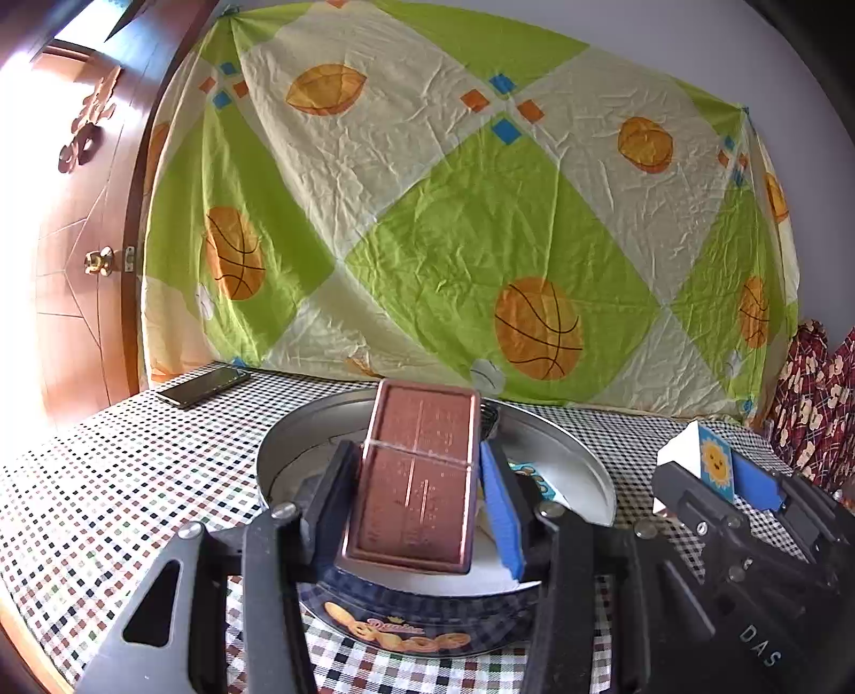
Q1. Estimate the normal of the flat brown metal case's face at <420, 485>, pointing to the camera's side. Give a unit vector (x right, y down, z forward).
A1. x=0.11, y=-0.66, z=-0.75

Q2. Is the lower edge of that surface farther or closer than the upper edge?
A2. Closer

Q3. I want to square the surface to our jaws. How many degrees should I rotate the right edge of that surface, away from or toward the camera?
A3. Turn it toward the camera by 4°

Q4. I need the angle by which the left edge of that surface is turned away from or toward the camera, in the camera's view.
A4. Toward by 5°

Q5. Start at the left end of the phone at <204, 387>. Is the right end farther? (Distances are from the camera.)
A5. Yes

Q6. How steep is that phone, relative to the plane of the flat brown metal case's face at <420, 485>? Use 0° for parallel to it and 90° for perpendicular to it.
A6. 33°

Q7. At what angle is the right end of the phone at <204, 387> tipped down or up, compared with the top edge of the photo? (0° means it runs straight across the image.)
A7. Up by 22°

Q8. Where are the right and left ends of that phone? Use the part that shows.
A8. <249, 370> and <161, 405>

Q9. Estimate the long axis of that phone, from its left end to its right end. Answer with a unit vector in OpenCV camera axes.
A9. x=0.27, y=-0.19, z=0.94

